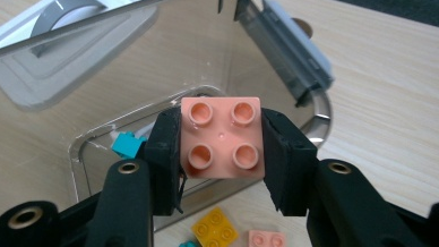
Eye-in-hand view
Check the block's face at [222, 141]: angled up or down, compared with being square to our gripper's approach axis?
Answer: up
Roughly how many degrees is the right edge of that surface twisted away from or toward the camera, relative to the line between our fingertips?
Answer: 4° toward
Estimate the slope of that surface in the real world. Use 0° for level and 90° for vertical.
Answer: 13°
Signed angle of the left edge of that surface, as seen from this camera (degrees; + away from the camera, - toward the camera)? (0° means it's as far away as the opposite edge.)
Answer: -1
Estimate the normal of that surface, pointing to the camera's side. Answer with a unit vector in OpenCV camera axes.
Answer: [0.01, -0.19, -0.98]
